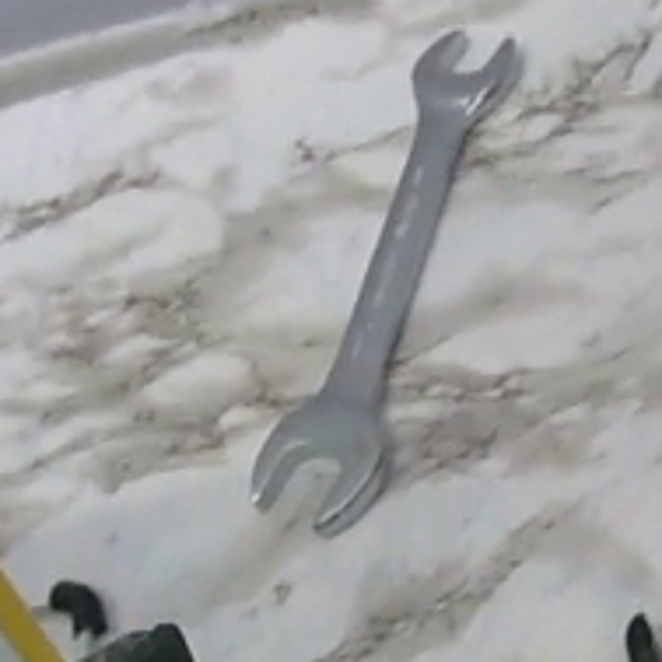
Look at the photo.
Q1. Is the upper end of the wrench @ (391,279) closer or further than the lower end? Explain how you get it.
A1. Ends: upper (477,25); lower (307,527)
Axis, lower to upper (right, down, forward): x=0.29, y=-0.81, z=0.51
Result: further

